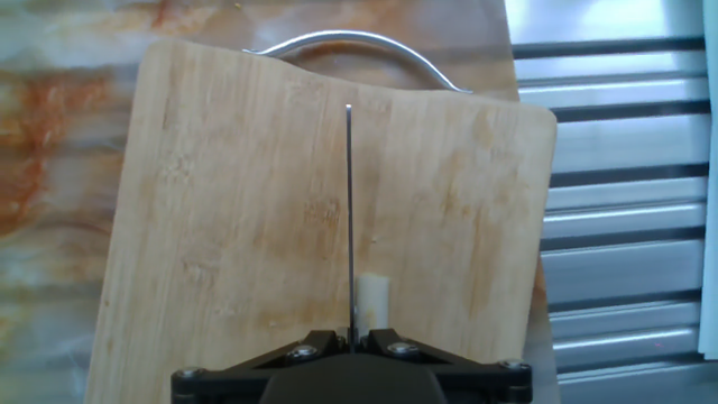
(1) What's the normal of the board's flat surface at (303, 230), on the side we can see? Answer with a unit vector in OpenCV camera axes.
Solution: (0.09, 0.02, -1.00)
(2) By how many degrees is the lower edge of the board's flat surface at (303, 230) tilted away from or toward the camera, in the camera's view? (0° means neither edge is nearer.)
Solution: away by 5 degrees
